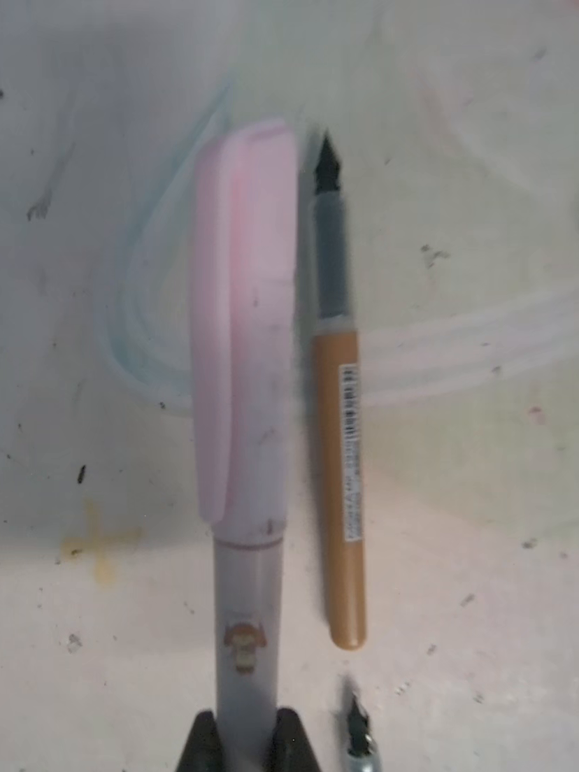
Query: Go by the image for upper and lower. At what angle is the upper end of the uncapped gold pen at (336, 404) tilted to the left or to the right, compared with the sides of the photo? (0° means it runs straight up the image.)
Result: 2° to the left
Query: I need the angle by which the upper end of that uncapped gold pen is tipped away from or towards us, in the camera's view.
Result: 3° towards us
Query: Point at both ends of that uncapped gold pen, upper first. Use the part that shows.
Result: (325, 135) and (346, 650)
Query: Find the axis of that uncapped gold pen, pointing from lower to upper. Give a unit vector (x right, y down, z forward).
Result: [-0.06, -1.00, -0.01]
